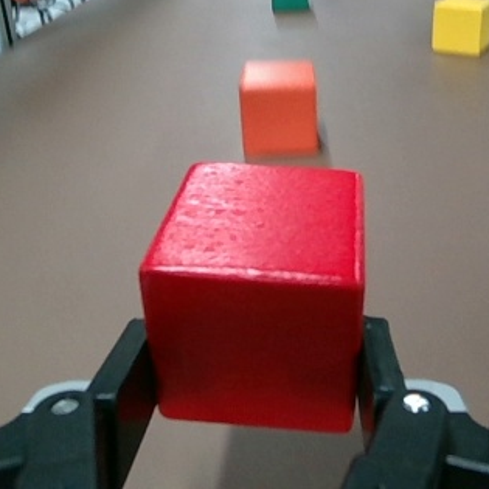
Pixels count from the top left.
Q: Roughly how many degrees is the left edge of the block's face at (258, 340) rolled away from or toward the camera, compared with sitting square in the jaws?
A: Away by 5°
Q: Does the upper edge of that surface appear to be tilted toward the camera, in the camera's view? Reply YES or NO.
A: YES
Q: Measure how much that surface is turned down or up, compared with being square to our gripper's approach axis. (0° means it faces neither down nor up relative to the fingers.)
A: Down by 20°
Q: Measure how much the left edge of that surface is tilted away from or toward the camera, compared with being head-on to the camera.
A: Away by 10°
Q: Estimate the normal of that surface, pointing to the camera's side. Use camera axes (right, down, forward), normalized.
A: (-0.15, 0.59, -0.79)
